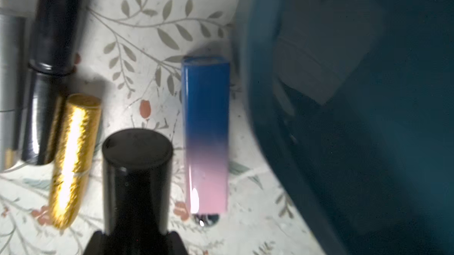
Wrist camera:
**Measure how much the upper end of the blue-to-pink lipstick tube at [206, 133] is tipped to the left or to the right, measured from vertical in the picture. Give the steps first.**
Ends: upper [204, 56]; lower [208, 215]
Result: To the left by 1 degree

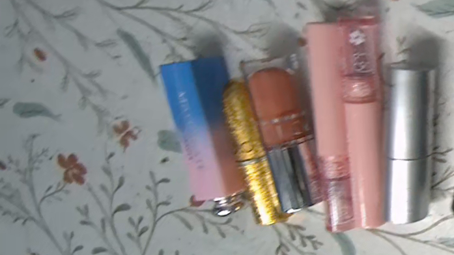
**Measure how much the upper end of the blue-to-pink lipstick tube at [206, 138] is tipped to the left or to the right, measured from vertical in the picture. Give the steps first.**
Ends: upper [188, 59]; lower [223, 216]
Result: To the left by 13 degrees

